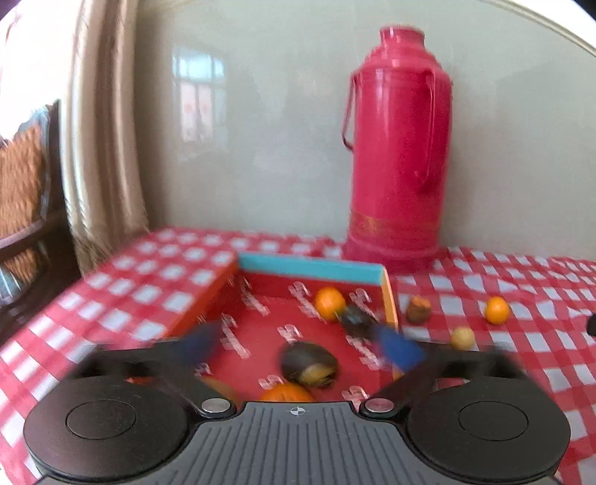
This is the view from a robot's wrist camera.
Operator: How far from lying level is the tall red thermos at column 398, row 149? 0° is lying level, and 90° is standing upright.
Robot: 89°
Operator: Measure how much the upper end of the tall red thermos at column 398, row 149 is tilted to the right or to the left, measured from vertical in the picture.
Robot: 2° right
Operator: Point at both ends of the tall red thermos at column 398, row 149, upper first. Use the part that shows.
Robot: column 396, row 25 and column 386, row 275
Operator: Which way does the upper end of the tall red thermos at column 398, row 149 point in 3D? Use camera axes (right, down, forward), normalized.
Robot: x=-0.02, y=-0.92, z=-0.38
